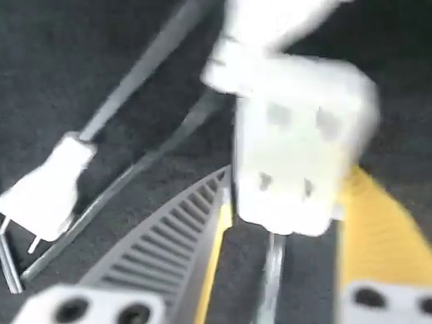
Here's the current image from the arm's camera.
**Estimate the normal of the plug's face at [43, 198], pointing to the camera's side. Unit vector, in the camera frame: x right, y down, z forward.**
(-0.22, 0.35, -0.91)

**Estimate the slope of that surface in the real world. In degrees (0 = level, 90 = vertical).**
10°

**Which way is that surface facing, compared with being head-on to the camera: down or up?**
down

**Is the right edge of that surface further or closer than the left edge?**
closer

